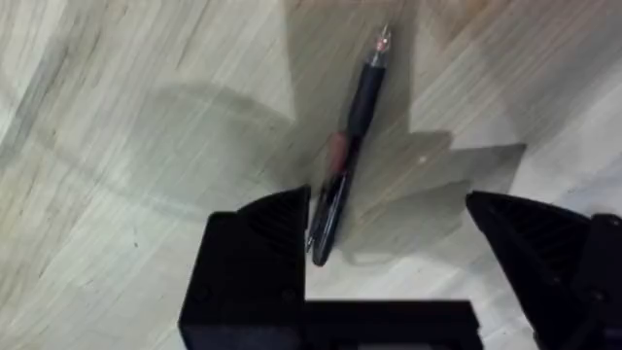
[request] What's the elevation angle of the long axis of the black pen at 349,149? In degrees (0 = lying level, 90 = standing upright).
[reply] 0°
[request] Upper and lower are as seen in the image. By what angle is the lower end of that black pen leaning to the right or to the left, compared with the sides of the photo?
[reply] to the left by 18°
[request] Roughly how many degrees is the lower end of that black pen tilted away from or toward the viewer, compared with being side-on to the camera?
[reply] away from the viewer by 26°
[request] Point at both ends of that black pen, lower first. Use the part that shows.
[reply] 313,263 and 389,26
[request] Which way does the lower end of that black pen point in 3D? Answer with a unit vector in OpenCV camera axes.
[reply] (-0.23, 0.84, 0.48)
